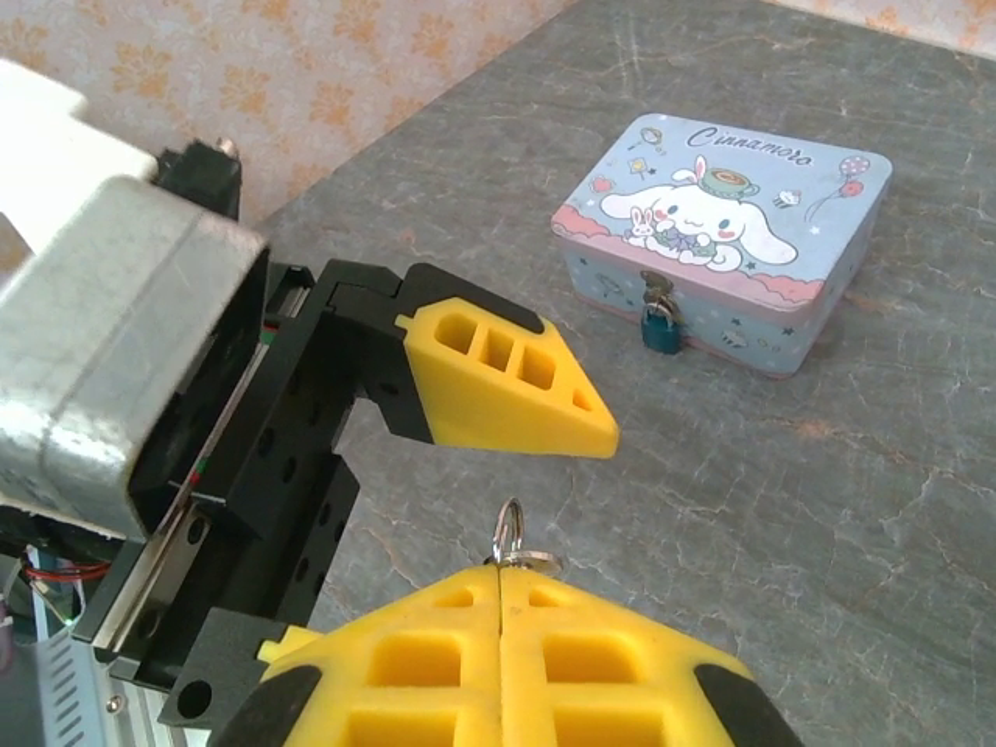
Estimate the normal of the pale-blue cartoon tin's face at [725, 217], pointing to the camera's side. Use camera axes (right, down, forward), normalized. [-0.31, -0.52, -0.80]
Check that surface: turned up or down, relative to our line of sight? Up.
